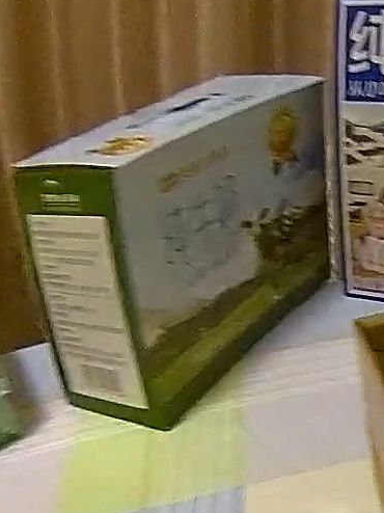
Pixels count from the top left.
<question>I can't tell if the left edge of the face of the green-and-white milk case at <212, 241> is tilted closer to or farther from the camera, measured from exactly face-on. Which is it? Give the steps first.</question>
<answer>Normal (right, down, forward): (0.76, 0.09, -0.65)
Result: Closer</answer>
